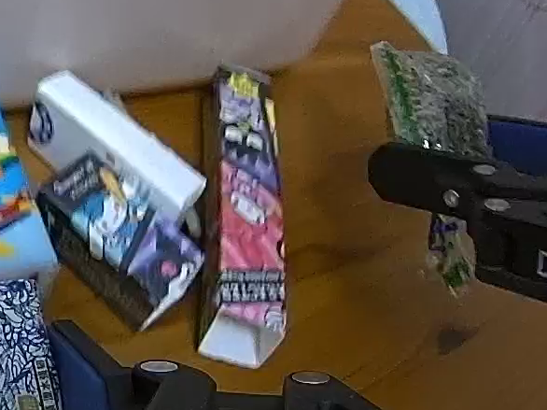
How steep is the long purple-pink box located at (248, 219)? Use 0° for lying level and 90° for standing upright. 1 degree
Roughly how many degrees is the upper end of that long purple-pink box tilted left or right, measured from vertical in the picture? left by 1 degree
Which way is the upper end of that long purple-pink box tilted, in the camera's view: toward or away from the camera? away from the camera
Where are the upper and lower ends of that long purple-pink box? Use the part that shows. (240, 70) and (246, 368)
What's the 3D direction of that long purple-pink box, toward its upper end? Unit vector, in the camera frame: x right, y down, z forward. (-0.05, -0.77, 0.63)
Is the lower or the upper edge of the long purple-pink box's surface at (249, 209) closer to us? the lower edge
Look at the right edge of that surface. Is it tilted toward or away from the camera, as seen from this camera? away from the camera
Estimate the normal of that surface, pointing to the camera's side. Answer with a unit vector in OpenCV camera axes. (0.47, -0.59, -0.66)
